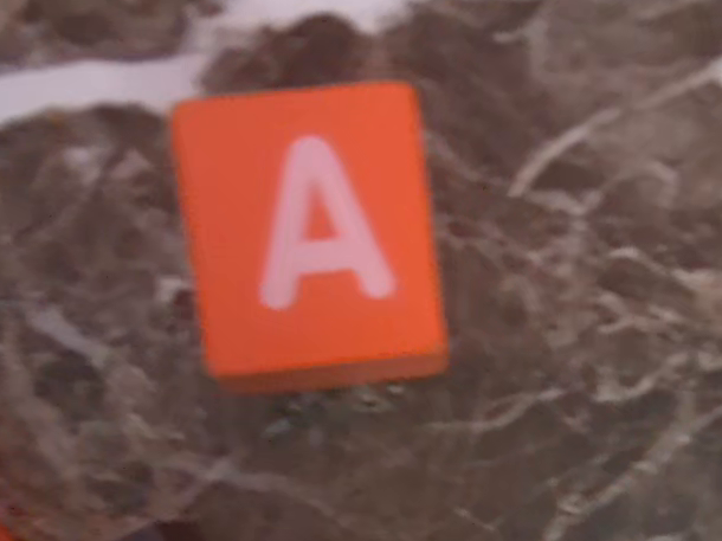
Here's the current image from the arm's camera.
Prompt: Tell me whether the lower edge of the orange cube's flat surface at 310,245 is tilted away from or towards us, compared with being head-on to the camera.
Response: towards us

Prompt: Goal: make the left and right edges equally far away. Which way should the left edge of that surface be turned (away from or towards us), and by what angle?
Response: turn it 8° towards us

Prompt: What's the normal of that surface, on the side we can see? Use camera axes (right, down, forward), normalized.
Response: (-0.08, -0.28, -0.96)

